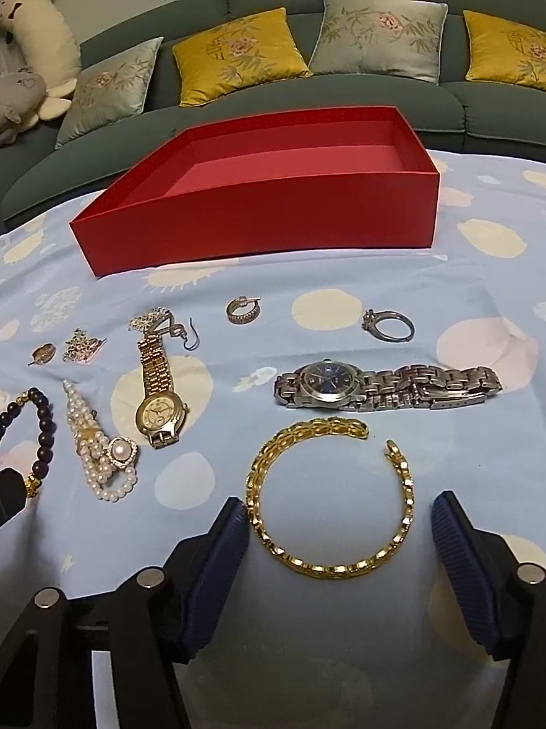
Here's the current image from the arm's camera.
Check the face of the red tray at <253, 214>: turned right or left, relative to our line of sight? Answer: left
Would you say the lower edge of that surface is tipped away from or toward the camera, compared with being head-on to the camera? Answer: away
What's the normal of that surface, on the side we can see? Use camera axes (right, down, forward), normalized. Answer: (-0.13, 0.77, -0.63)
